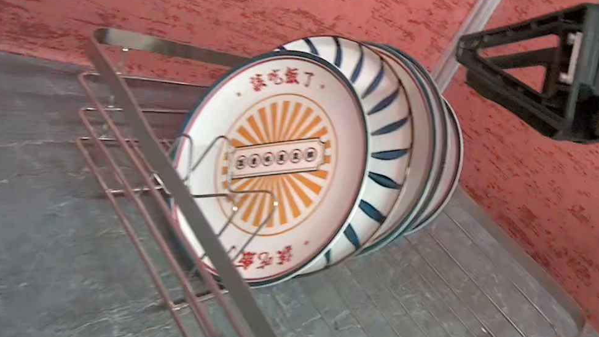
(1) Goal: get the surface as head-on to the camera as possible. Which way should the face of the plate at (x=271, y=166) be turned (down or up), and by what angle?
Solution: Turn it 16° down
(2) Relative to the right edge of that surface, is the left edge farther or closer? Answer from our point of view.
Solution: Farther
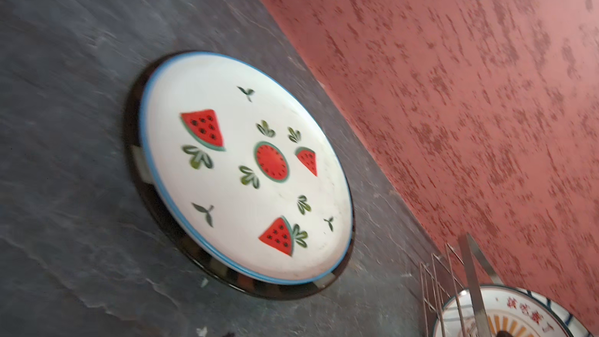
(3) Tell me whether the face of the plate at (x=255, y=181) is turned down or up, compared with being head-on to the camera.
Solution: Up
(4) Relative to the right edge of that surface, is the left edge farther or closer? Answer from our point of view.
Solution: Closer
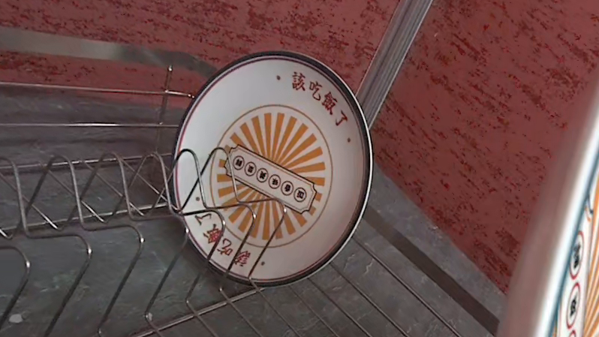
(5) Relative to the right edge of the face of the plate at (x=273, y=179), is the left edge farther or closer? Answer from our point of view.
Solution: Farther
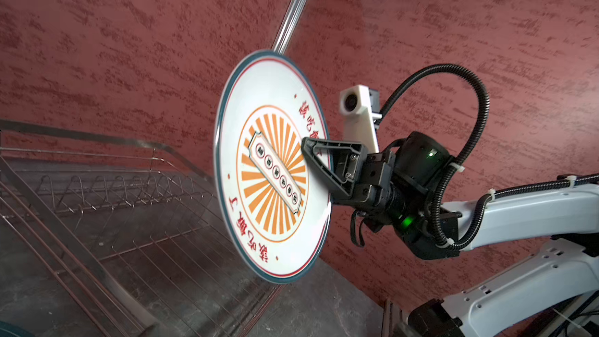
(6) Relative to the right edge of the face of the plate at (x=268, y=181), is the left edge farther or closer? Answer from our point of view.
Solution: Closer
